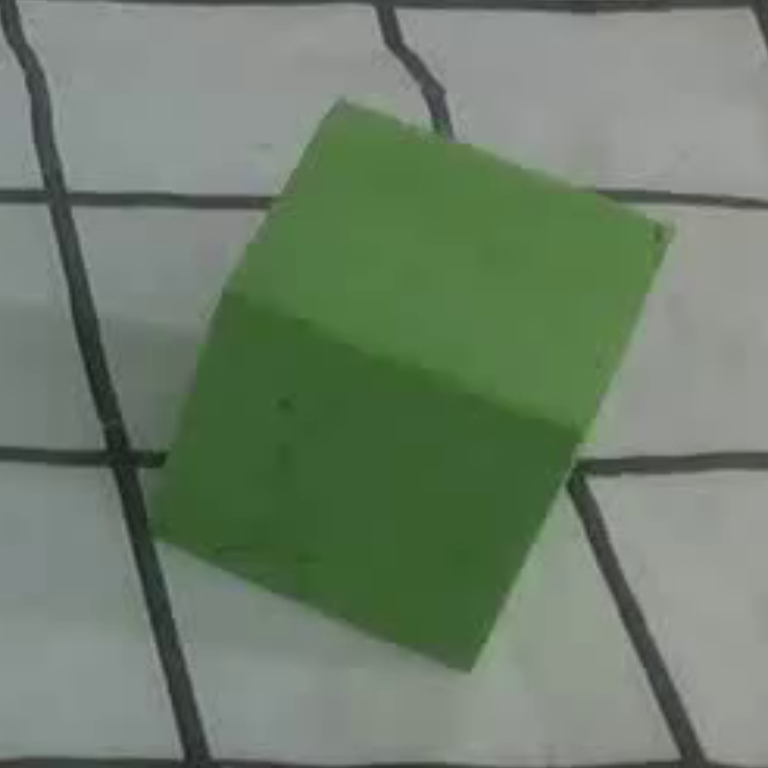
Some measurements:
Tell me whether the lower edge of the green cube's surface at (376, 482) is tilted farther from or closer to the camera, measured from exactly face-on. farther from the camera
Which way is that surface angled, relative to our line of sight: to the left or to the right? to the left
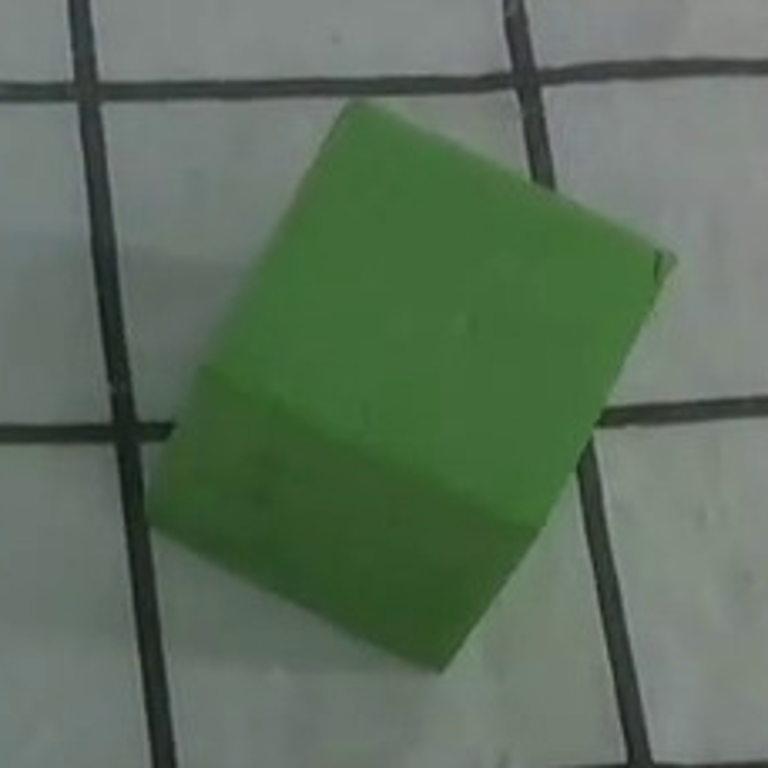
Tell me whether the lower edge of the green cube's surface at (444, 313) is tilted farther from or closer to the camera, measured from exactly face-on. closer to the camera
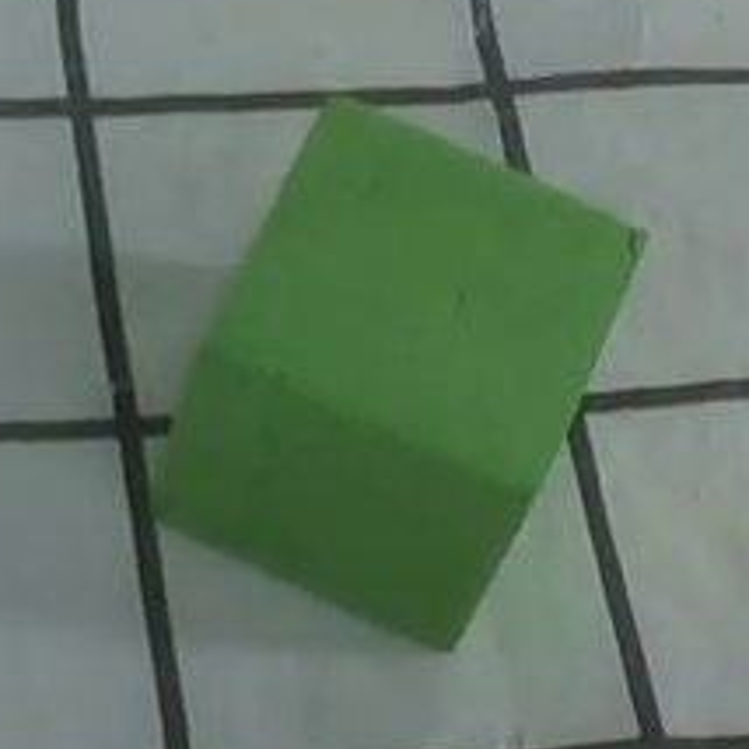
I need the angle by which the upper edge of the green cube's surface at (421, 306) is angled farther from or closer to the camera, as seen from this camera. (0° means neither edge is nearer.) farther from the camera by 32 degrees
